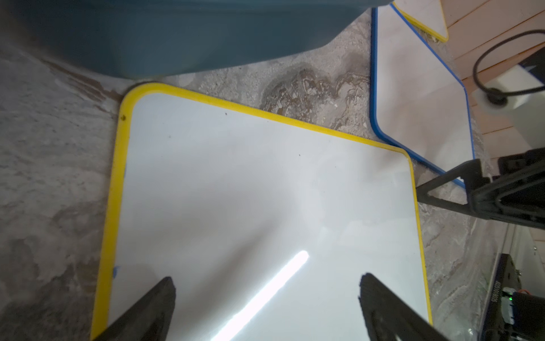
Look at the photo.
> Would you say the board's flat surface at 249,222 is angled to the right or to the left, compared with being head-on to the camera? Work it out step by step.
Normal (right, down, forward): [0.49, -0.17, -0.86]
Result: right
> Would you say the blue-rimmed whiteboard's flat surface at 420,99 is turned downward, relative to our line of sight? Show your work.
Normal (right, down, forward): [0.49, -0.17, -0.86]
Result: no
